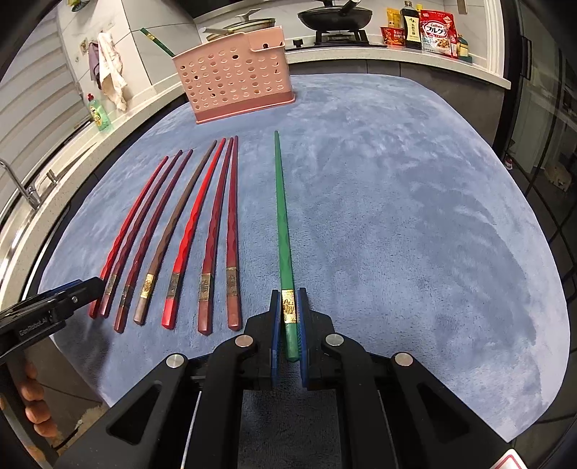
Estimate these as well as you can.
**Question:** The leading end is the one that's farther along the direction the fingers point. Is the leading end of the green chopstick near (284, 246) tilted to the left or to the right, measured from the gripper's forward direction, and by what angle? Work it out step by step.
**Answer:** Ends: upper (275, 131); lower (294, 362)
Axis, lower to upper (right, down, forward): [-0.07, -0.75, 0.66]
Fingers: [0.00, -0.22, 0.98]
Result: left by 5°

